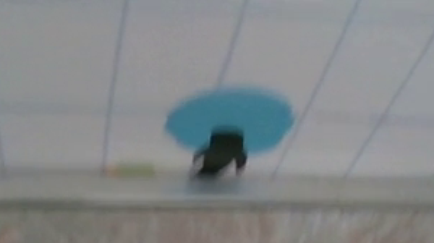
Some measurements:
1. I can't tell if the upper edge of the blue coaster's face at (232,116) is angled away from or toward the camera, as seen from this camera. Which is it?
Toward
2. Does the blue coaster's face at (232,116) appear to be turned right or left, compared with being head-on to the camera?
Right
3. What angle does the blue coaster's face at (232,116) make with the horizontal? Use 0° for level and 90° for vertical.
90 deg
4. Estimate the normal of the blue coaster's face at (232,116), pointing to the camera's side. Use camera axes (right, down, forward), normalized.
[0.18, 0.67, -0.72]
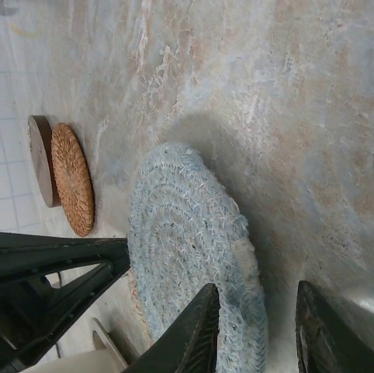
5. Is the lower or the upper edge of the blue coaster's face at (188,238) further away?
Lower
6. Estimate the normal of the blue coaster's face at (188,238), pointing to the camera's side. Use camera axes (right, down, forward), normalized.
[-0.87, 0.08, -0.49]
